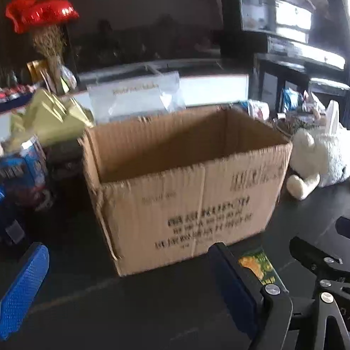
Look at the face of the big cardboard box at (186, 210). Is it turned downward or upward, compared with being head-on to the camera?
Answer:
down
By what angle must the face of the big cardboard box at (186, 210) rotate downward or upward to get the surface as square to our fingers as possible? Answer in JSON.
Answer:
{"turn": "up", "degrees": 21}
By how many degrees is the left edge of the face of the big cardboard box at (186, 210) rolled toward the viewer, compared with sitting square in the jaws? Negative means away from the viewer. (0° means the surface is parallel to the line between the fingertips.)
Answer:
10
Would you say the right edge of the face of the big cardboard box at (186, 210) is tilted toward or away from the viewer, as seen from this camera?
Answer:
away
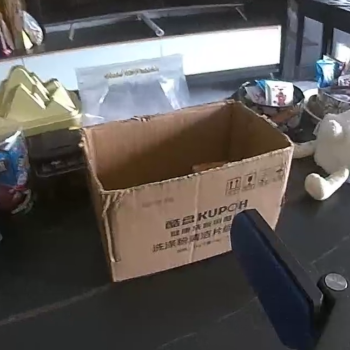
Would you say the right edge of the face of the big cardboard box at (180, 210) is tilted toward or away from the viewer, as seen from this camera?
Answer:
away
